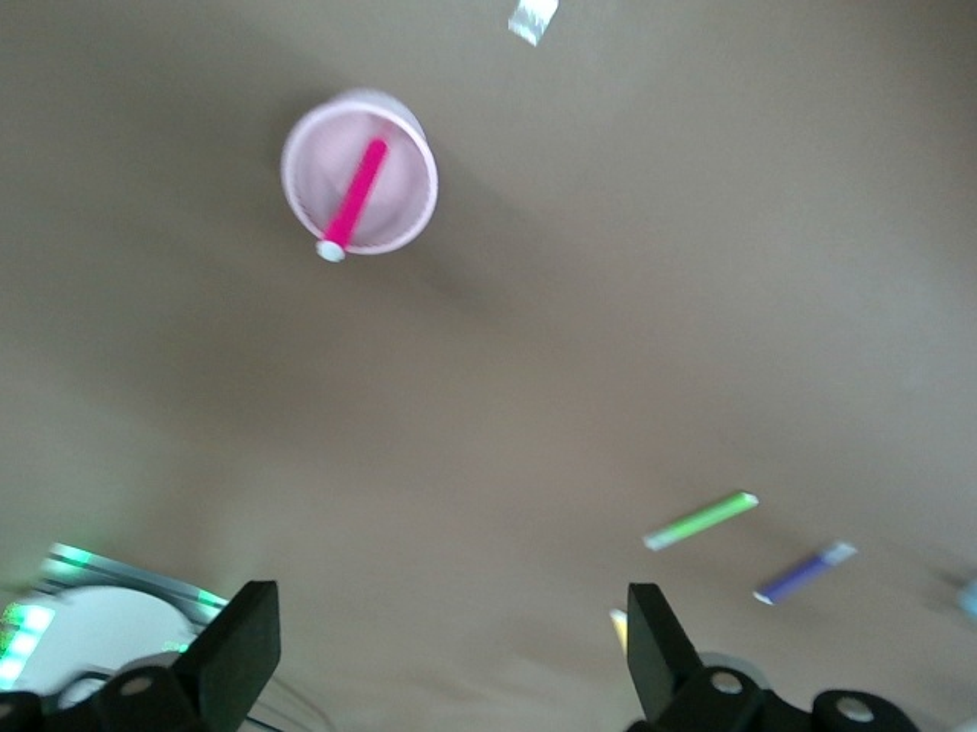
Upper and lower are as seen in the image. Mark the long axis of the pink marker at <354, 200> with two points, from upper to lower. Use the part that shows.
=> <381, 138> and <327, 260>
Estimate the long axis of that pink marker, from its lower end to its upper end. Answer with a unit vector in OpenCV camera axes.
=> x=0.22, y=-0.86, z=0.46
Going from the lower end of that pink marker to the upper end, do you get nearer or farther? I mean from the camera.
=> Farther
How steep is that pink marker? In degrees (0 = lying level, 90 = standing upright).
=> 53°
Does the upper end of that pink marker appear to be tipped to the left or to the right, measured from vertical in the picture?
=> To the right
